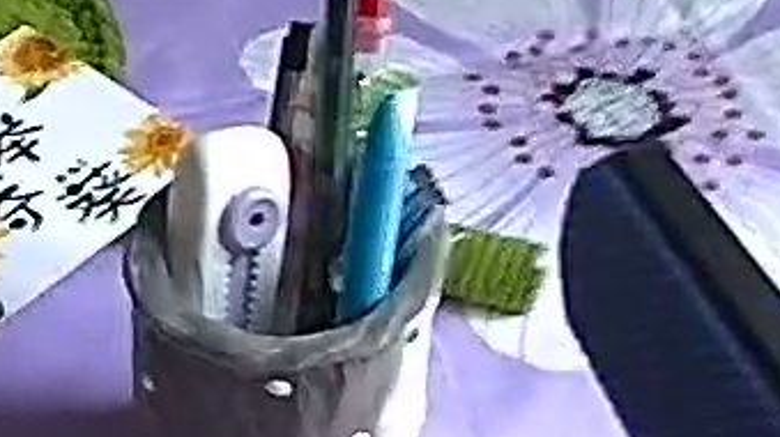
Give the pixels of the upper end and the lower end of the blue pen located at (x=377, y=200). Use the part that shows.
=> (x=397, y=79) and (x=355, y=321)
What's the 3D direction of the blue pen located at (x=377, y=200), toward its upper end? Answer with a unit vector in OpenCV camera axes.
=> (0.14, -0.87, -0.47)
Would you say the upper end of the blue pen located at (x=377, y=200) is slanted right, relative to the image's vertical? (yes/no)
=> Yes.
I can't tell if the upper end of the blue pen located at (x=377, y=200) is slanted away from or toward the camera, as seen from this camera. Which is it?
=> Toward.
